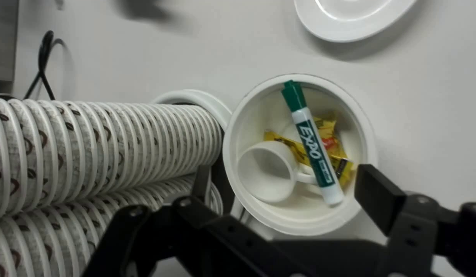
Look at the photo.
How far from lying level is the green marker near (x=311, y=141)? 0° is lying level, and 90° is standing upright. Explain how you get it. Ends: upper (x=287, y=81); lower (x=336, y=203)
Axis, lower to upper (right, down, forward): (-0.36, -0.93, 0.05)
Up: (-0.56, 0.06, -0.82)
Result: 6°
